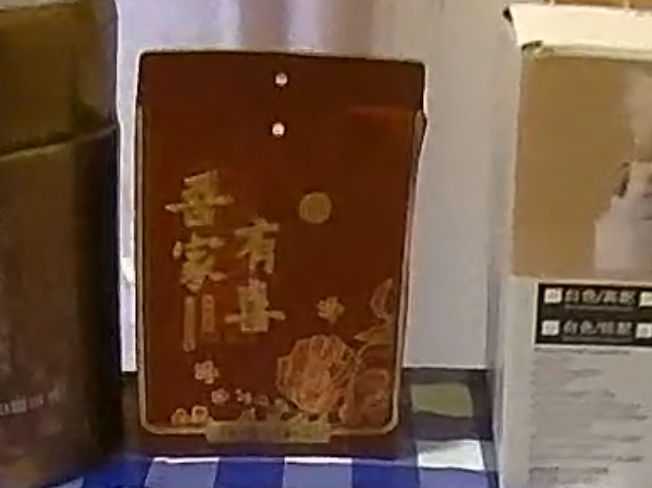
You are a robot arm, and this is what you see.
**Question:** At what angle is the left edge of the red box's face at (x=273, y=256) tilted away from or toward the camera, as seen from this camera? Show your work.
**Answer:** Normal (right, down, forward): [-0.01, 0.26, -0.97]
Result: 3 deg away from the camera

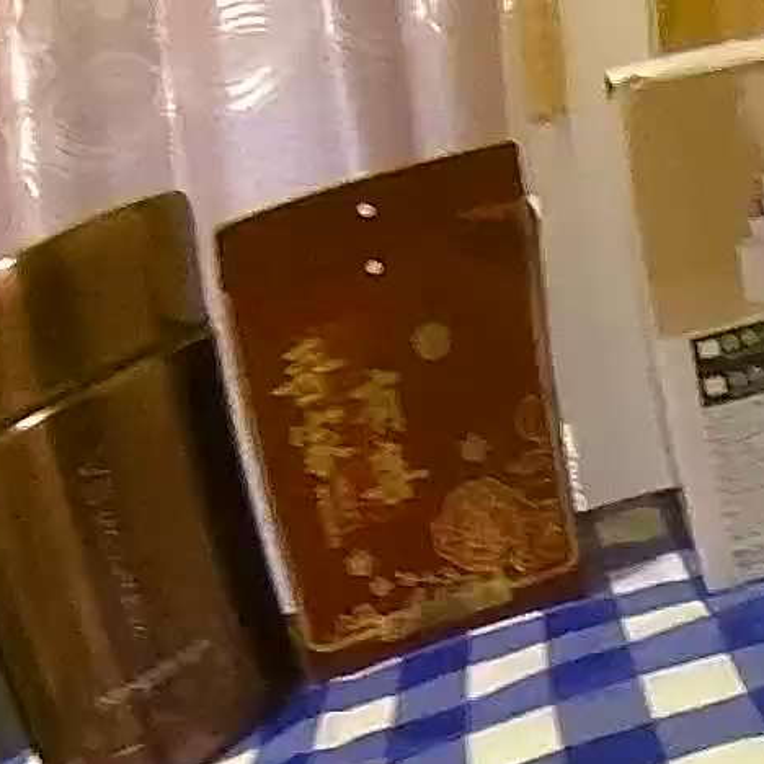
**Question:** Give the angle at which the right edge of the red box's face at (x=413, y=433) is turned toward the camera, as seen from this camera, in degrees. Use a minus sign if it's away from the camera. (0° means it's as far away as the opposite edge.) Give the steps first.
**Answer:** Normal (right, down, forward): [-0.08, 0.15, -0.99]
Result: 3

